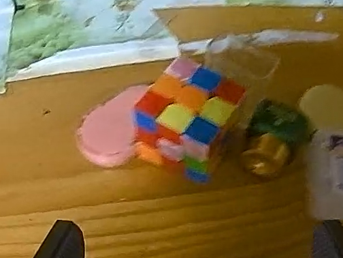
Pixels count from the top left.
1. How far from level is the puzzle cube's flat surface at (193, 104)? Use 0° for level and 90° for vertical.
1 degree
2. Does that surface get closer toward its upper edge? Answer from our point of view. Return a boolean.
false
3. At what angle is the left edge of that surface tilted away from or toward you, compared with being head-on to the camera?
4 degrees toward
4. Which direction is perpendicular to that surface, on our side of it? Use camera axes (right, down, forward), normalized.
[0.01, -0.55, -0.83]
